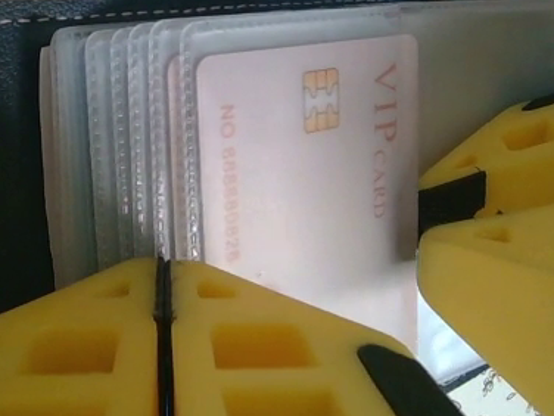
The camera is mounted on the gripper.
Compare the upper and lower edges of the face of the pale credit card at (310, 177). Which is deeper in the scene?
Lower
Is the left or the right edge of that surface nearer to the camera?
Left
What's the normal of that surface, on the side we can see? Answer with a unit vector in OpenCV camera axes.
x=0.65, y=0.27, z=-0.71
